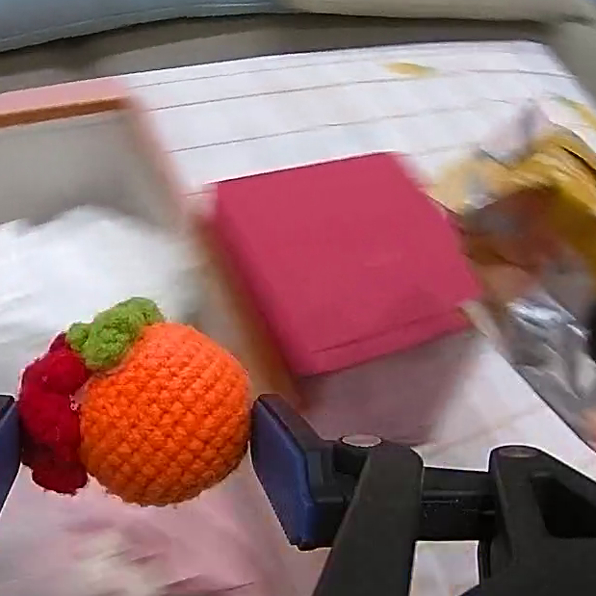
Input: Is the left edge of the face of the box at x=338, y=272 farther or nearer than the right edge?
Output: Nearer
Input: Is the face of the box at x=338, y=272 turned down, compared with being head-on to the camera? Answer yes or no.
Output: No
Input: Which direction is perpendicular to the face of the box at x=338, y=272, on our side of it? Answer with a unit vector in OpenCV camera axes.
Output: [0.20, -0.64, -0.74]
